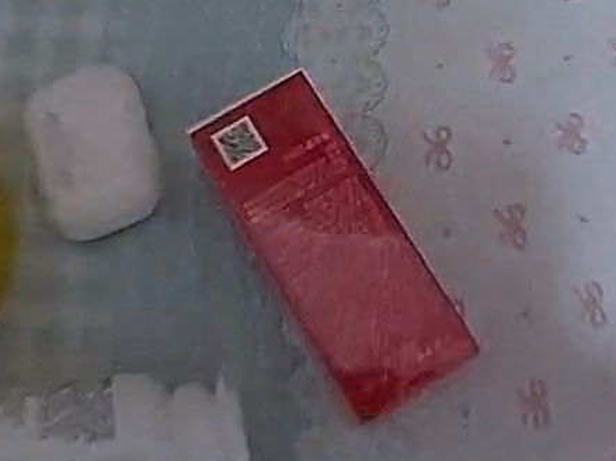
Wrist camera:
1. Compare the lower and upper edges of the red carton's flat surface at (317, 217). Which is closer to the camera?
The lower edge.
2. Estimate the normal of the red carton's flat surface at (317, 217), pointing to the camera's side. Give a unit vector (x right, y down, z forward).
(0.04, -0.23, -0.97)
